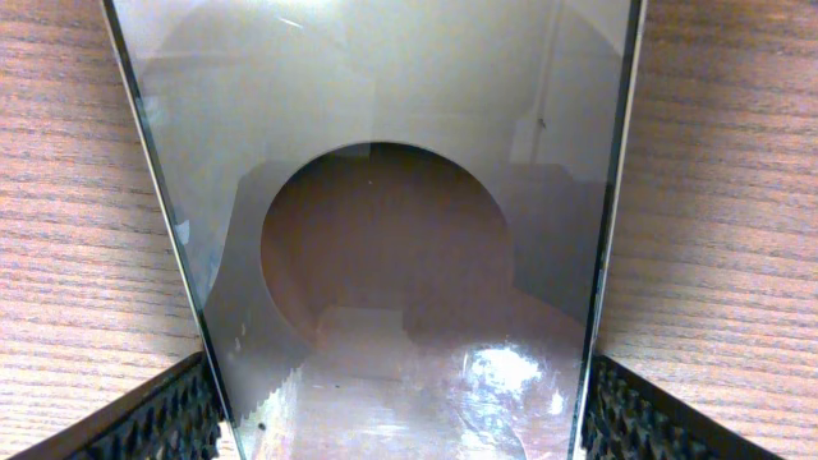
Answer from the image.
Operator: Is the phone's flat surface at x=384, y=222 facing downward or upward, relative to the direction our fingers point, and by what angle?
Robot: 2° upward
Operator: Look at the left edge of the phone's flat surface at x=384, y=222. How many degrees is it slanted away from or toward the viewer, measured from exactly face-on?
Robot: 5° away from the viewer
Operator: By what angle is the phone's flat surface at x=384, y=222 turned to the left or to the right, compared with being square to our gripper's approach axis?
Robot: 1° to the left
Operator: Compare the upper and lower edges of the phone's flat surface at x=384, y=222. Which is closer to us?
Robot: the upper edge
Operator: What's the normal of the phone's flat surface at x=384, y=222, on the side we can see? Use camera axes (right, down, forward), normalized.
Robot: (-0.03, 0.40, -0.92)
